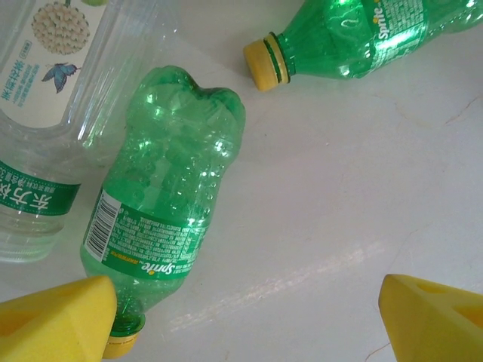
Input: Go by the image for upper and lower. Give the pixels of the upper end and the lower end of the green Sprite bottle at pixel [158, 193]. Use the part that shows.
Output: [193, 73] and [120, 326]
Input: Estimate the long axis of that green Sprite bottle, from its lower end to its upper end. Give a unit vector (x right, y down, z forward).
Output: (0.29, -0.95, -0.06)
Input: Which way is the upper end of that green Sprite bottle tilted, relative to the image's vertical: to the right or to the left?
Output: To the right.
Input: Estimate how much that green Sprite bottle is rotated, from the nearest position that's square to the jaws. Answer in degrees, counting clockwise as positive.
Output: 19
